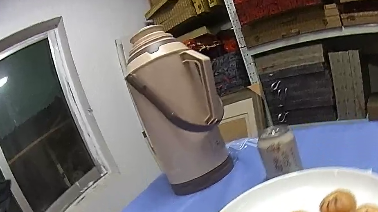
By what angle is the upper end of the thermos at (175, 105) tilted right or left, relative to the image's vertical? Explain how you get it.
Ends: upper (149, 22); lower (206, 188)
Result: 19 degrees left
